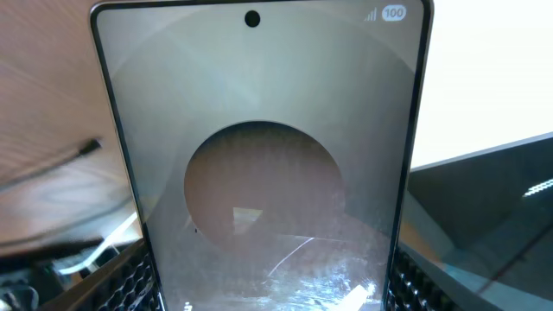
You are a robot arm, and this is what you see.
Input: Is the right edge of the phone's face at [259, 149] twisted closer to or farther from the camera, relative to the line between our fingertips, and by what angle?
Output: 4 deg closer.
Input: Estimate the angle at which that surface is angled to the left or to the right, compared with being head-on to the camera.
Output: 8 deg left.
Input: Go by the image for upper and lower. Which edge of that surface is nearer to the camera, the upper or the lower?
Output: Upper.
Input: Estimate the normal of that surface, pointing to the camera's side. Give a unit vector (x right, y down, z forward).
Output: (-0.07, 0.37, -0.93)
